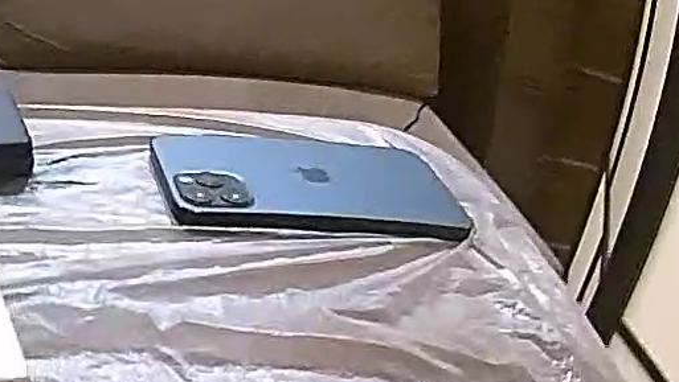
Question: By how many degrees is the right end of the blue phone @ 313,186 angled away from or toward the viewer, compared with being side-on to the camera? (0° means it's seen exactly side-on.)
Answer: Away by 23 degrees

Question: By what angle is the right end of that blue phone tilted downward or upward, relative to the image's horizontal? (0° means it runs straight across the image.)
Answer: Down by 4 degrees

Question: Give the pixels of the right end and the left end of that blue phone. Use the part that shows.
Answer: 472,202 and 152,181

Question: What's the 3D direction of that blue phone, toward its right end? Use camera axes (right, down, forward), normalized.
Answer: (0.92, 0.02, 0.40)

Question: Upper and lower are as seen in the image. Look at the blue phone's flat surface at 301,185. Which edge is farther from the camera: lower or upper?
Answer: Upper

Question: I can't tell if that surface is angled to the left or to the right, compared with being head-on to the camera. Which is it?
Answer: Right

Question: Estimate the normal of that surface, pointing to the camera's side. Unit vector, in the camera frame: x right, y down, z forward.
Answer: (0.22, -0.86, -0.45)

